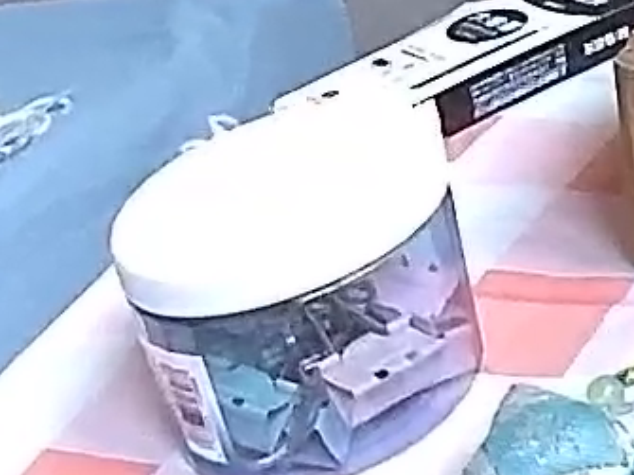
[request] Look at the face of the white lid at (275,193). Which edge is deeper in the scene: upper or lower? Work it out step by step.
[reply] Normal (right, down, forward): x=-0.25, y=-0.86, z=-0.45
Result: Upper.
